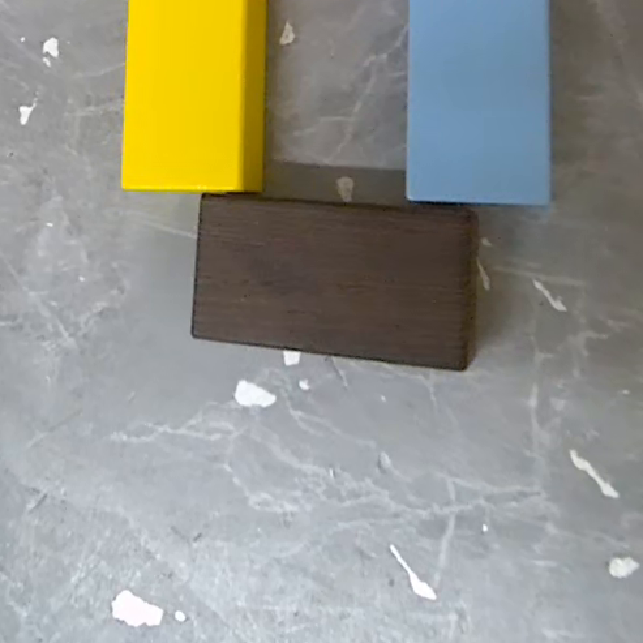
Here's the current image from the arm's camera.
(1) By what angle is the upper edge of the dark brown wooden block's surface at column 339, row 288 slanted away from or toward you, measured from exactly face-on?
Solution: 4 degrees toward
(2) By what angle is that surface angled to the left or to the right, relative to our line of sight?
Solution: 13 degrees left
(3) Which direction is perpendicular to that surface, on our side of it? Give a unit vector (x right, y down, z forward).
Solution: [-0.24, 0.10, -0.97]
